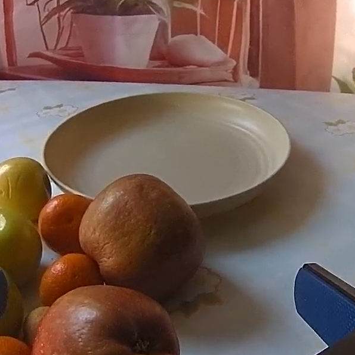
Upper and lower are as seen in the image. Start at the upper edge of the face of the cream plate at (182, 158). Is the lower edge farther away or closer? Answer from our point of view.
Closer

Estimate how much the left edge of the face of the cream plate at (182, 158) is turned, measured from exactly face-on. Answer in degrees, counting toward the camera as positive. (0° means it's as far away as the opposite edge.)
-5

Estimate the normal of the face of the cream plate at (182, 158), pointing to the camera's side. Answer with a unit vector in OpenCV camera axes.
x=-0.05, y=-0.83, z=-0.55

